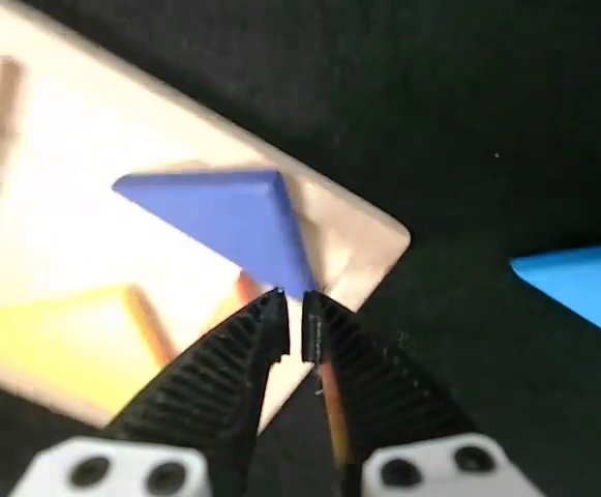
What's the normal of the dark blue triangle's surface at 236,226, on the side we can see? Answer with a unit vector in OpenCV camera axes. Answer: [-0.25, 0.65, -0.72]
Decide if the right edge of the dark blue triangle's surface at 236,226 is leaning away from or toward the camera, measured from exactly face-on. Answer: Toward.
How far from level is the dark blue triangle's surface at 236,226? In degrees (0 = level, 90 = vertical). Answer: 16°.
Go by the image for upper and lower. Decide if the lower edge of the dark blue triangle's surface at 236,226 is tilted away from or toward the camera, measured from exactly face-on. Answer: Away.
